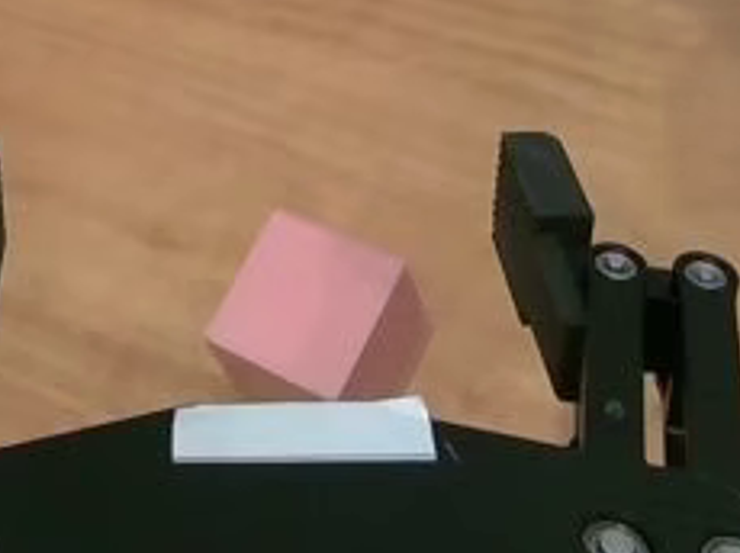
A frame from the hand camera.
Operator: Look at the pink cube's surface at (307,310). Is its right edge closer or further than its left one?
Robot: closer
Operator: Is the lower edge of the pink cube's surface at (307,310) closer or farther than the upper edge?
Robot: closer
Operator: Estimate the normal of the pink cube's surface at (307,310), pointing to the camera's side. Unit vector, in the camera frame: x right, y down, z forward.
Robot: (-0.18, -0.44, -0.88)
